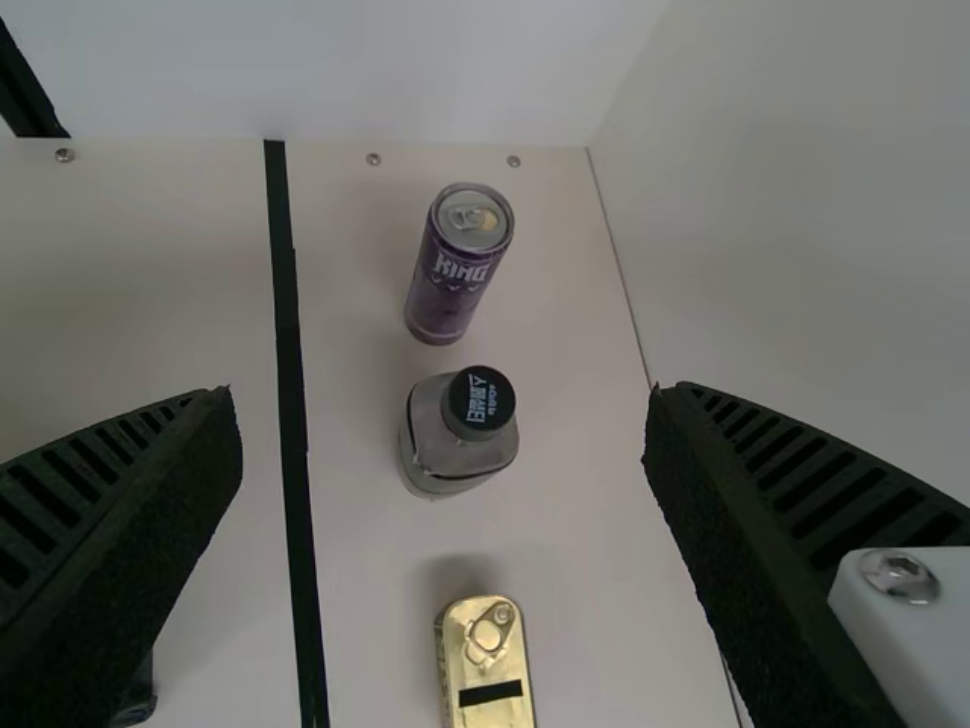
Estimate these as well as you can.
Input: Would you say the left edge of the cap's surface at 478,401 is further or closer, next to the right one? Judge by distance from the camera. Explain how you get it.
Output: Normal (right, down, forward): (0.21, -0.36, -0.91)
Result: closer
